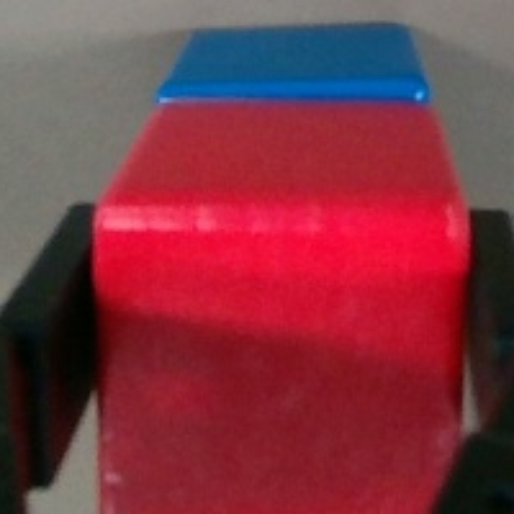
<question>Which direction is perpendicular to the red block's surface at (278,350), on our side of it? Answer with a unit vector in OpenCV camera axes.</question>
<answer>(-0.09, 0.39, -0.92)</answer>
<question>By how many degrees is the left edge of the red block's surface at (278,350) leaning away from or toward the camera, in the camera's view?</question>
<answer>5° away from the camera</answer>
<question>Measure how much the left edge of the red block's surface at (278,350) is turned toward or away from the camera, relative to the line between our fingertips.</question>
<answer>0°</answer>
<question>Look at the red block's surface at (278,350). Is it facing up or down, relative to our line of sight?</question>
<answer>Down</answer>
